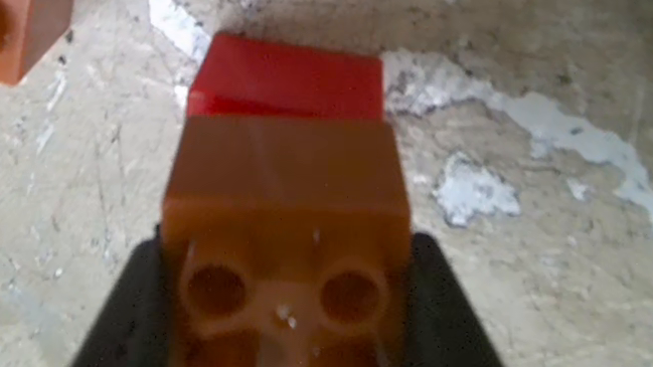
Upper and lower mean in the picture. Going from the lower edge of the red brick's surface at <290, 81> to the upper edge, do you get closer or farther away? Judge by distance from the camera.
farther away
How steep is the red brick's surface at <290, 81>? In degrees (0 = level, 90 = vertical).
83°
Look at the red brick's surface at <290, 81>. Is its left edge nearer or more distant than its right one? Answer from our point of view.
nearer
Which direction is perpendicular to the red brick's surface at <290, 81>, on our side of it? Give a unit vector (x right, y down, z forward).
[0.14, -0.69, -0.71]
